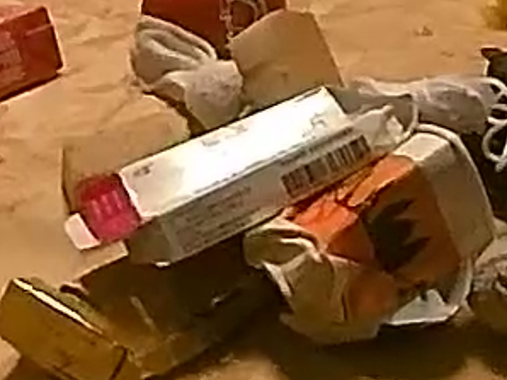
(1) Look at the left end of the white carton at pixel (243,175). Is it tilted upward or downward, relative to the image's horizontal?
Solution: Down.
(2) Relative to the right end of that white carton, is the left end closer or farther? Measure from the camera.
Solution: Closer.
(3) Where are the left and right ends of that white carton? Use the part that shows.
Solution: (94,247) and (390,99)
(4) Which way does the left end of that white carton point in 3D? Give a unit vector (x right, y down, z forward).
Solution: x=-0.87, y=0.45, z=-0.19
